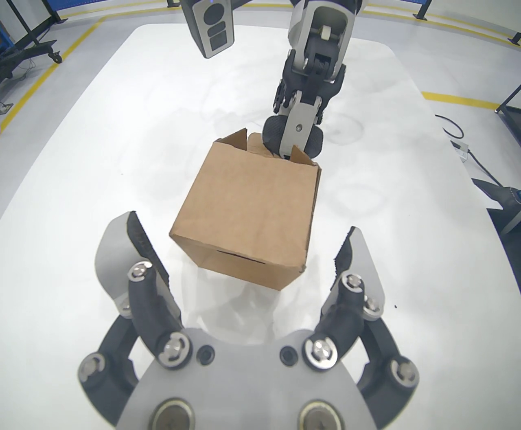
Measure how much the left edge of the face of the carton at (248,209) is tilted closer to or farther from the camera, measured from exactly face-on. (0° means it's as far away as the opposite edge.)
1° closer to the camera

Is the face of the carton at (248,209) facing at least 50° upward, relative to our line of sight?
No

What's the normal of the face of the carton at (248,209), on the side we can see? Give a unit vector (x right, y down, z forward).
(0.07, -0.46, -0.88)

